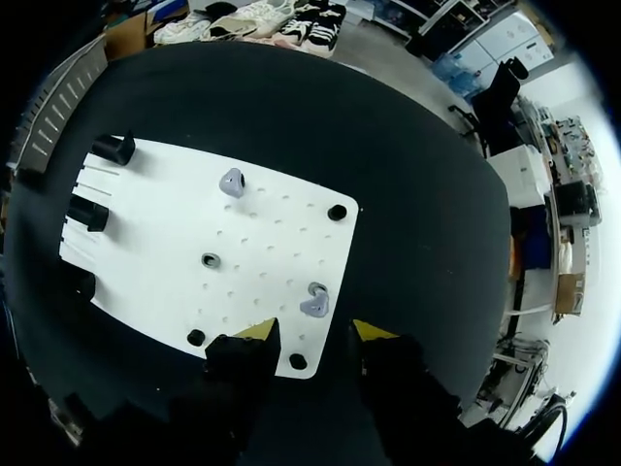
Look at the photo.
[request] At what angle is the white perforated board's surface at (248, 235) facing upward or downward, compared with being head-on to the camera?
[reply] upward by 6°
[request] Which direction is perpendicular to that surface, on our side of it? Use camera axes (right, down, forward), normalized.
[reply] [0.24, -0.12, -0.96]
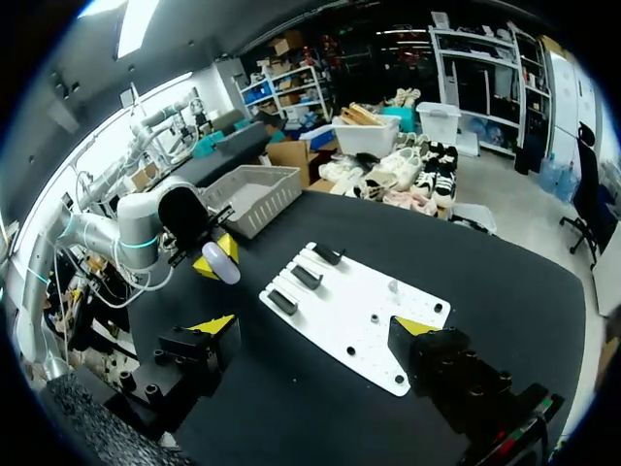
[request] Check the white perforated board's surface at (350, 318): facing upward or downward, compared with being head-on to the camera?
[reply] upward
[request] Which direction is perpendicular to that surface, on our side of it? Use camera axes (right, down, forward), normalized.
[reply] [-0.27, -0.71, -0.65]
